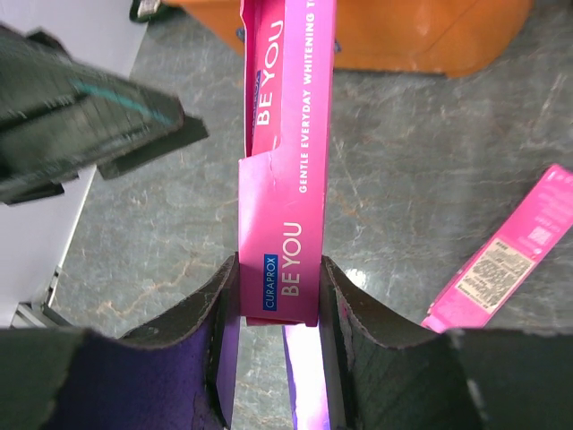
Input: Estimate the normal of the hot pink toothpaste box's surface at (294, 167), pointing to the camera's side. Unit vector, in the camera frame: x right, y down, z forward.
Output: x=-0.16, y=0.12, z=-0.98
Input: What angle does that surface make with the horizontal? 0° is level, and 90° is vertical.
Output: 26 degrees
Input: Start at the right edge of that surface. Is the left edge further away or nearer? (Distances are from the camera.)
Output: Further away
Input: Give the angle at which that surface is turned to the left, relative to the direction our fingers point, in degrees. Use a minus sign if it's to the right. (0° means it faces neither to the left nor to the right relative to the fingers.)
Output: 13
